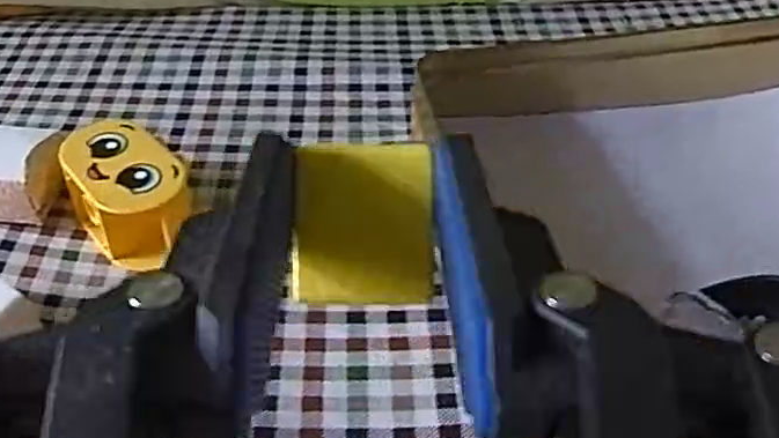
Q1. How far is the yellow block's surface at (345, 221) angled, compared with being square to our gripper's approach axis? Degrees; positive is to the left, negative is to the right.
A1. -1

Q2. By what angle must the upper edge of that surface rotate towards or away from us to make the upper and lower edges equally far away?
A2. Turn it 24° away from us.

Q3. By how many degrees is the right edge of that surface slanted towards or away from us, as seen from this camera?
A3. 0°.

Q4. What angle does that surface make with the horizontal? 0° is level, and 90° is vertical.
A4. 69°.

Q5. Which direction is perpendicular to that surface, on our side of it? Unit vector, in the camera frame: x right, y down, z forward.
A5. (0.06, 0.41, -0.91)

